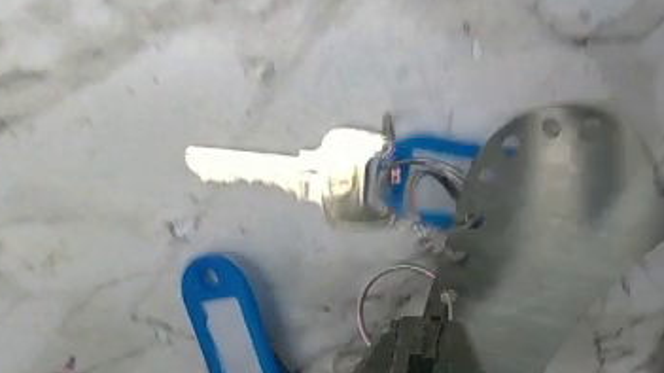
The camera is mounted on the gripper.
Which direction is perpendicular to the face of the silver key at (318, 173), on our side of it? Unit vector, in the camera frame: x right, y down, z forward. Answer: [-0.19, 0.23, -0.95]
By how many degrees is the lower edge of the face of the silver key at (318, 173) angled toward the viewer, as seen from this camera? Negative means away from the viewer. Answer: -13
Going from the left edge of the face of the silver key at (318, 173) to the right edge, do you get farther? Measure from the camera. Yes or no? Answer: No.
